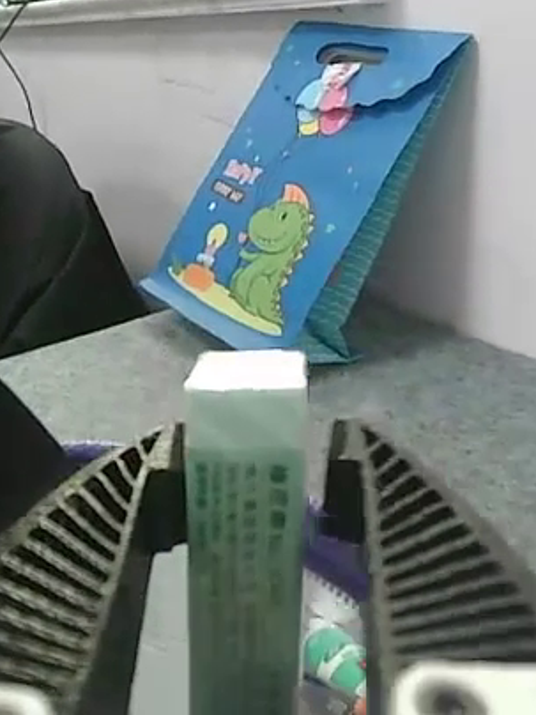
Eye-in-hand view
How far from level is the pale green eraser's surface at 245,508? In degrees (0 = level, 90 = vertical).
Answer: 87°
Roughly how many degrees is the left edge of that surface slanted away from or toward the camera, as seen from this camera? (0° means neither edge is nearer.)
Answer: 3° away
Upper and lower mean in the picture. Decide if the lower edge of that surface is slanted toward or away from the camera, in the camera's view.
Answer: away
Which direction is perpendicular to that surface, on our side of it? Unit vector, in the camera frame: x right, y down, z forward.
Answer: [-0.03, 0.38, -0.93]
